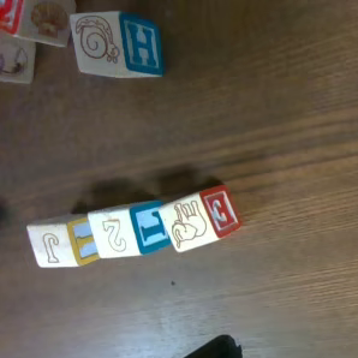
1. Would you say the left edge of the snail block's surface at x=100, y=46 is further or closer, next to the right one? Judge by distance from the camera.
further
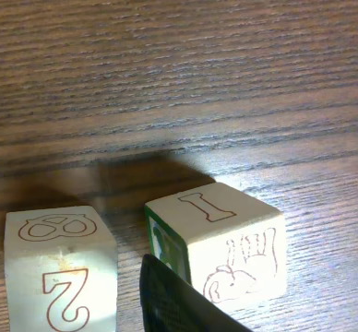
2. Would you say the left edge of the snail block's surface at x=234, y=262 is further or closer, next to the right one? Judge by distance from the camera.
closer
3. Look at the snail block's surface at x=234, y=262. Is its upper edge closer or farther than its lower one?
closer
